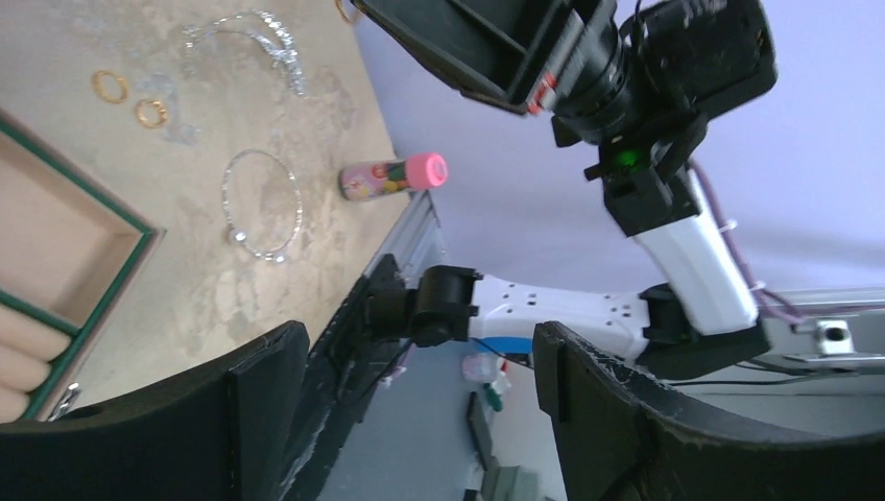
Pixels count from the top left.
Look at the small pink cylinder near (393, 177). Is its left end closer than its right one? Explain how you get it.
Ends: left (339, 187); right (447, 167)
Axis, right to left (right, down, forward): [-0.93, 0.10, 0.35]
Result: No

